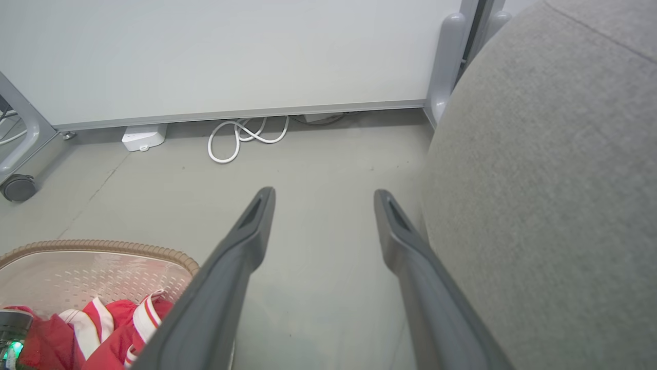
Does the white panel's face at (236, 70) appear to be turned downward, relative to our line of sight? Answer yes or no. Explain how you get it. Normal (right, down, forward): [-0.02, 0.76, -0.65]
Result: Yes.
